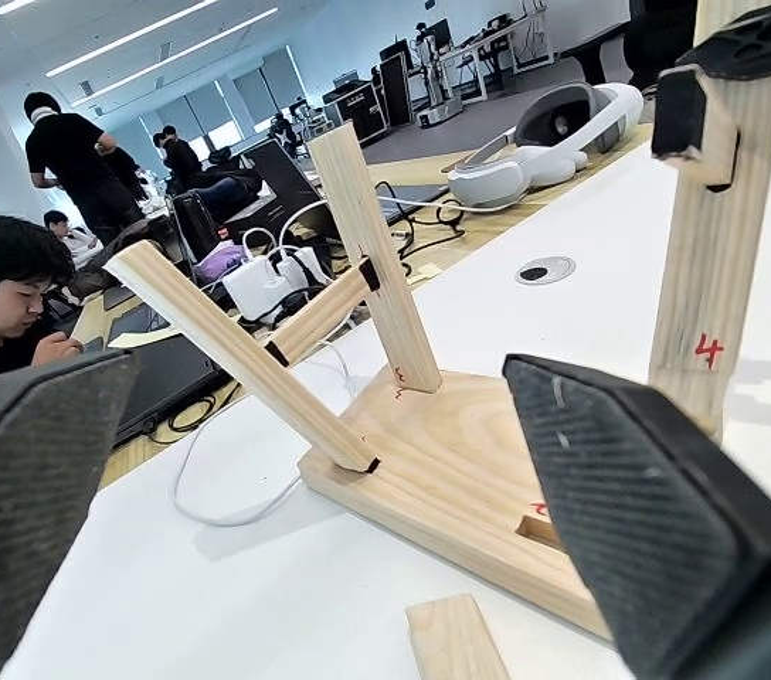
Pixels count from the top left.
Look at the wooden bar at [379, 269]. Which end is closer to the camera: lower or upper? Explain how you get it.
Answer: Ends: upper [329, 132]; lower [425, 394]
Axis, lower to upper (right, down, forward): [-0.32, -0.83, -0.46]
Result: upper
